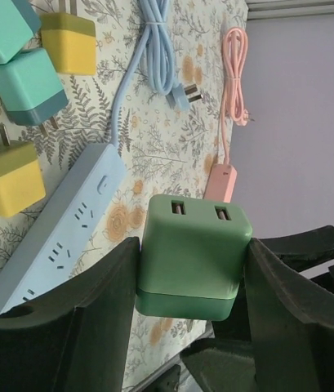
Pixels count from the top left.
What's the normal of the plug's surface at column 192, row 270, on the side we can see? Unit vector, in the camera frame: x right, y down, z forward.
x=0.04, y=0.37, z=-0.93

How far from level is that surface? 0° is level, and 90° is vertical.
60 deg

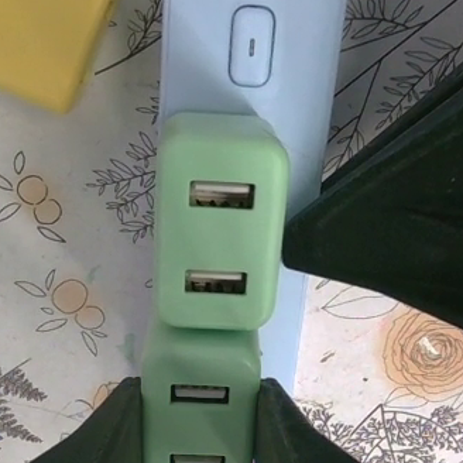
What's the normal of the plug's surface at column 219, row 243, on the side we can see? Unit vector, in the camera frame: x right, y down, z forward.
x=0.04, y=0.27, z=-0.96

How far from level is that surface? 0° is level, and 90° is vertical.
1 deg

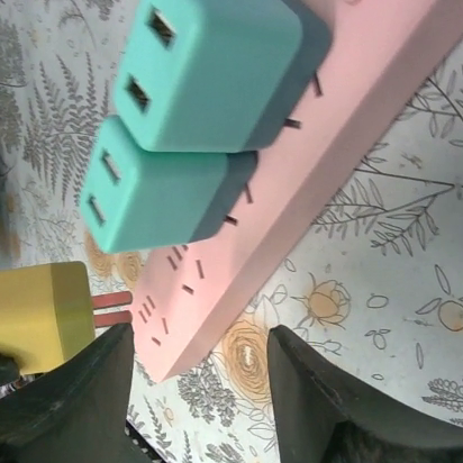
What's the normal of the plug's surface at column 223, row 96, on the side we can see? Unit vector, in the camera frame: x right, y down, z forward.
x=0.49, y=0.72, z=-0.49

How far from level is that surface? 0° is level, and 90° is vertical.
87 deg

